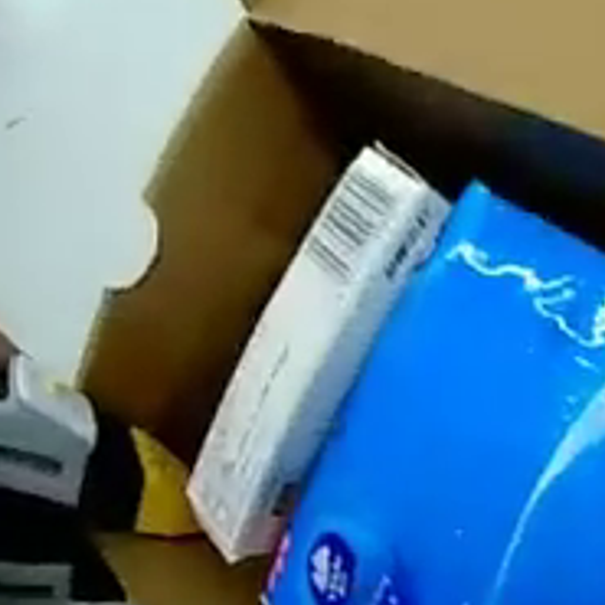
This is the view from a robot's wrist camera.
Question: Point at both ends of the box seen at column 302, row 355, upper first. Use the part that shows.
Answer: column 409, row 167 and column 222, row 555

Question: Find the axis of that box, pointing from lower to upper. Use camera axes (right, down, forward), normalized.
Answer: x=0.49, y=-0.86, z=-0.15

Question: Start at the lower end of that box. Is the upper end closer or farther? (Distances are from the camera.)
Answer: closer

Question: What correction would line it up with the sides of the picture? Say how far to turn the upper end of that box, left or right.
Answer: turn it left by 26°

